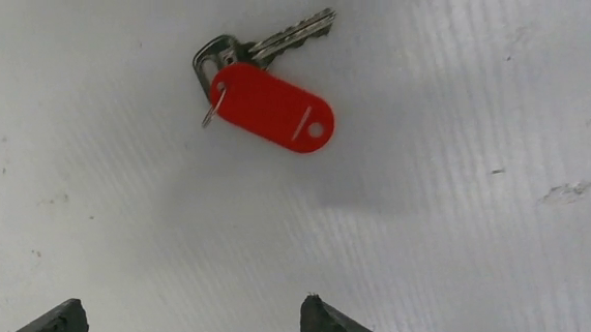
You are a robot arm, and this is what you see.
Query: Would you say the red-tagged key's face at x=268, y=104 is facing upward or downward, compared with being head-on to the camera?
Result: downward
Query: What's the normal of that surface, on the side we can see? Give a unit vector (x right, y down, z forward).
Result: [-0.03, 0.30, -0.95]
